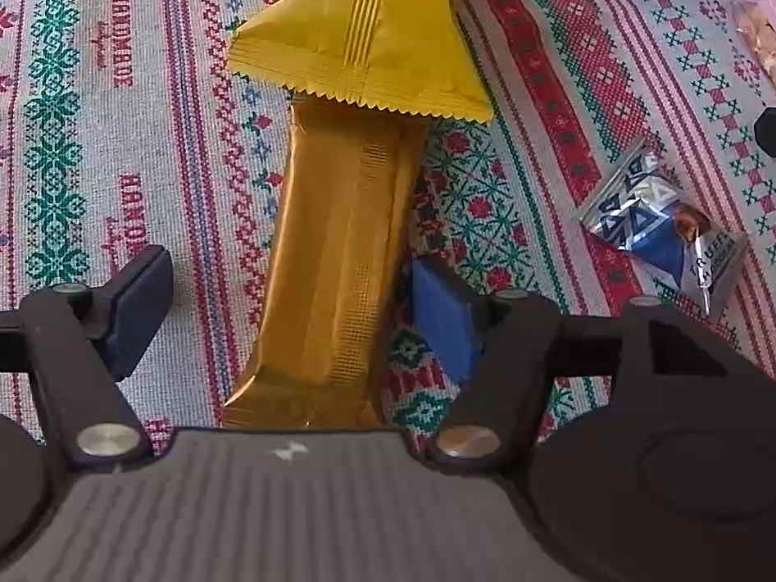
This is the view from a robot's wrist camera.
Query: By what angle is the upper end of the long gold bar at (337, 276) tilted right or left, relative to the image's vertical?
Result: 11° right
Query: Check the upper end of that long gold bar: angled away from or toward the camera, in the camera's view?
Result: Away from the camera
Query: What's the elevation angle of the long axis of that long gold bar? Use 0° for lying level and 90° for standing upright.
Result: 3°
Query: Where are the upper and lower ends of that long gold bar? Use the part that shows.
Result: (366, 106) and (303, 444)
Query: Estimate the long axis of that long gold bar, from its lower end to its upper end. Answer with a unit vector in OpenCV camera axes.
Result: [0.13, -0.95, 0.30]
